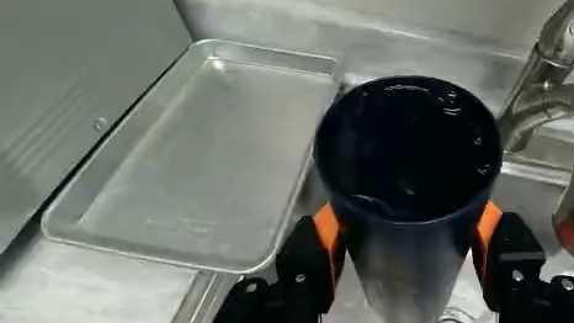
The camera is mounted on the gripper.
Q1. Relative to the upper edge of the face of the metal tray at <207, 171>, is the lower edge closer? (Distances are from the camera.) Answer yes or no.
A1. yes

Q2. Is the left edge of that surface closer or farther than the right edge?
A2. farther

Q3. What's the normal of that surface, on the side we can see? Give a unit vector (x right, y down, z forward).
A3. x=-0.21, y=-0.56, z=-0.80

